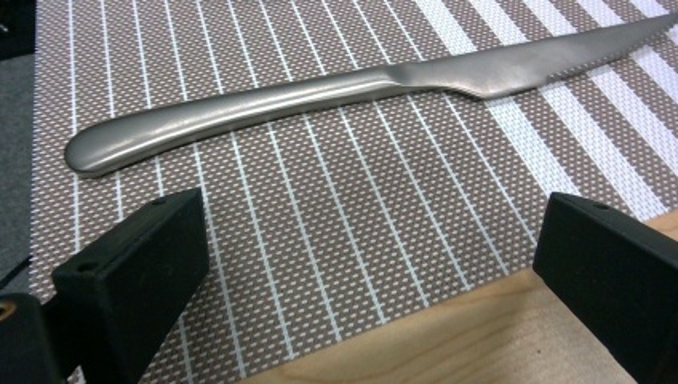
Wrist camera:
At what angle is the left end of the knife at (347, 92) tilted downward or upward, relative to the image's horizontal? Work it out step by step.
Ends: left (58, 144); right (675, 34)
Result: 10 degrees downward

